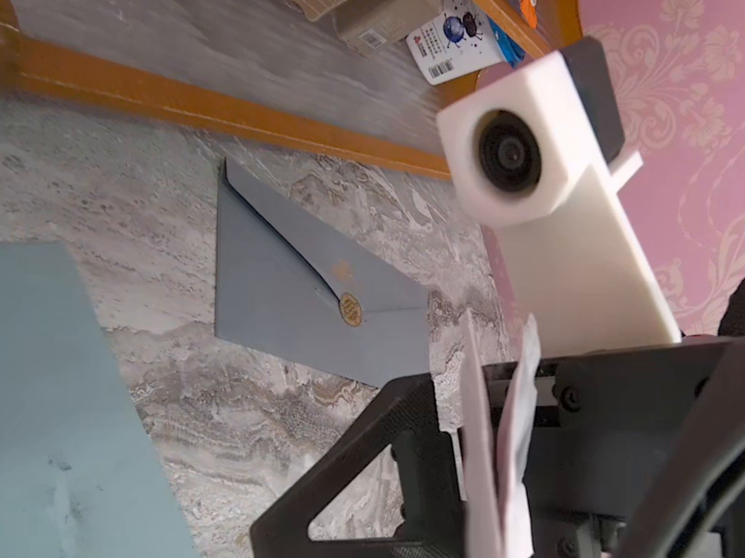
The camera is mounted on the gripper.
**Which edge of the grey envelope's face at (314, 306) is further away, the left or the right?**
The right edge.

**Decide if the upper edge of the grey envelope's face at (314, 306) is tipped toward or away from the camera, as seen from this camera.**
Away from the camera.

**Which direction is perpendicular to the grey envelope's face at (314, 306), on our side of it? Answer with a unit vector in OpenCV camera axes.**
[0.76, -0.28, -0.58]

